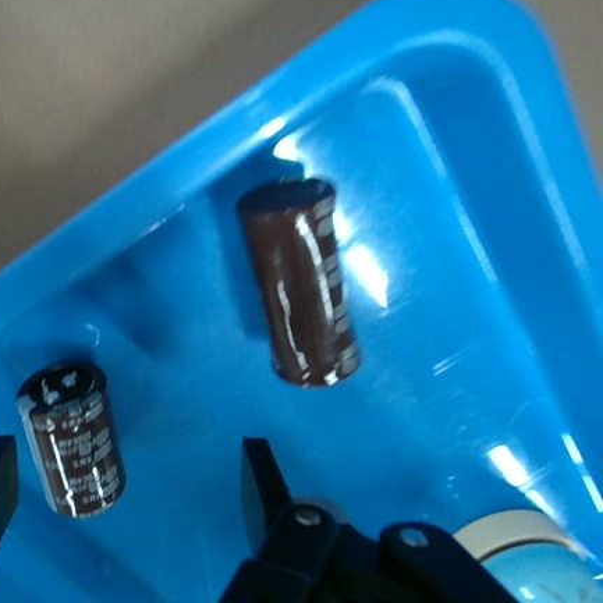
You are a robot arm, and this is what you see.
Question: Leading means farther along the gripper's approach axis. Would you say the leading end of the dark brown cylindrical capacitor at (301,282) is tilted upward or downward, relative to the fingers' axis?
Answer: downward

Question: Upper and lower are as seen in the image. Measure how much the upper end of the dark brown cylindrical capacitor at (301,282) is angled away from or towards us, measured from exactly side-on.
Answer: 31° towards us

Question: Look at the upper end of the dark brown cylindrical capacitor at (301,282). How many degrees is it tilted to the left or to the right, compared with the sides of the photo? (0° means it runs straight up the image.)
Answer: 11° to the left

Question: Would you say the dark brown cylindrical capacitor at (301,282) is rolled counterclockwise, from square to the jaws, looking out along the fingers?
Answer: yes

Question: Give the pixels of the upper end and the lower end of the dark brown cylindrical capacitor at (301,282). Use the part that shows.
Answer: (280,181) and (322,386)

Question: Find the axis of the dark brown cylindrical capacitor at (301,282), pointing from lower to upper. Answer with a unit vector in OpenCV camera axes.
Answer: (-0.16, -0.84, -0.52)

